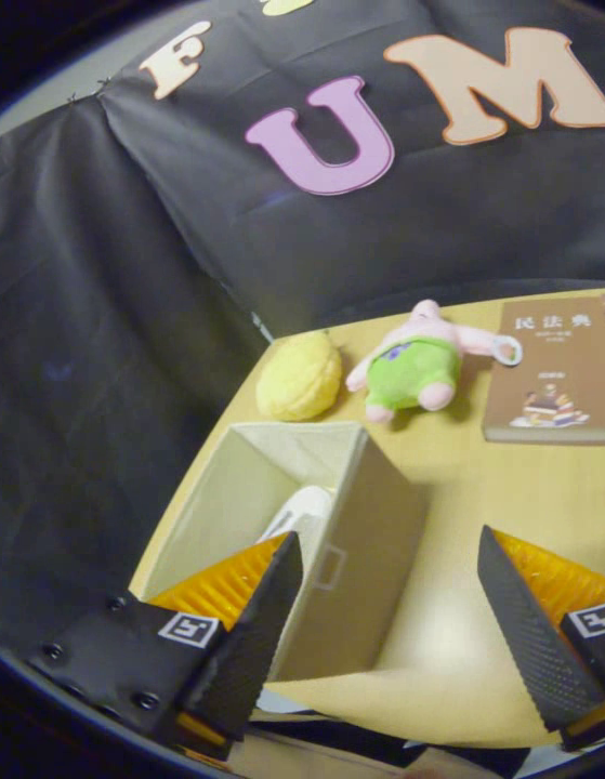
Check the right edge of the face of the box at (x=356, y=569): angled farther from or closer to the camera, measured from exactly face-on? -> farther from the camera
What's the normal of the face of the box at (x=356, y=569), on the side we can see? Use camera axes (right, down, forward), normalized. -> (0.73, -0.07, -0.68)
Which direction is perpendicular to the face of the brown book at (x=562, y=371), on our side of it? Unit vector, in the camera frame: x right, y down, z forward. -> (-0.56, -0.64, -0.53)
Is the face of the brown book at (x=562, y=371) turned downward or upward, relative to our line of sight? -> upward
